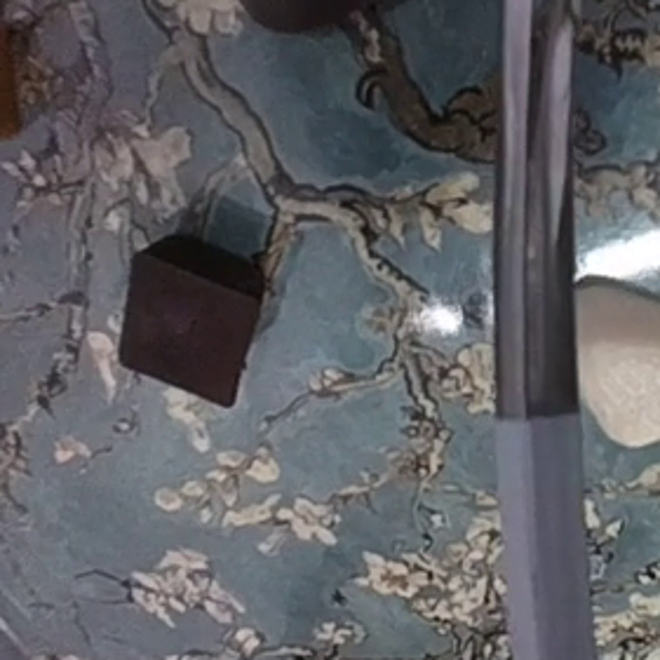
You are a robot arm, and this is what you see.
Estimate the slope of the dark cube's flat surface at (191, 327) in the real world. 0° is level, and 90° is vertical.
1°.
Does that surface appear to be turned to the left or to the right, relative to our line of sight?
Left.
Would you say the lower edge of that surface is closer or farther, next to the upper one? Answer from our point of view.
Farther.
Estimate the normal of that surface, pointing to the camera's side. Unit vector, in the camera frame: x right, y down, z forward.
[-0.20, 0.48, -0.85]
